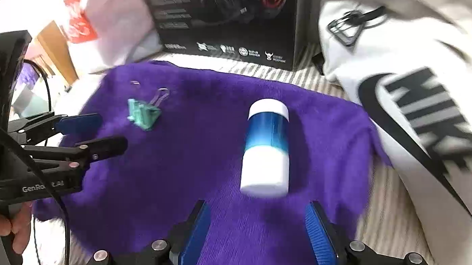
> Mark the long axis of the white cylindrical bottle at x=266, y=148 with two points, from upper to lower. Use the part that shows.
x=271, y=98 and x=262, y=197
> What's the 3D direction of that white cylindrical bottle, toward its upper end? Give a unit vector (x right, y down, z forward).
x=0.15, y=-0.84, z=0.52
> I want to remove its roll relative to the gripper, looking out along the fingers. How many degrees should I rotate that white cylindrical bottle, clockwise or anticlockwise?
Turn it 7 degrees anticlockwise.
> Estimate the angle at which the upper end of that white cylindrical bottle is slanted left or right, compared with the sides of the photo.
5 degrees right.
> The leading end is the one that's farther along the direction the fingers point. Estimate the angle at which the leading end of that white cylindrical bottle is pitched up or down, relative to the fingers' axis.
48 degrees up.
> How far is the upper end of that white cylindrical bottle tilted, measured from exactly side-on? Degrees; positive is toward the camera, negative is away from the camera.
-30
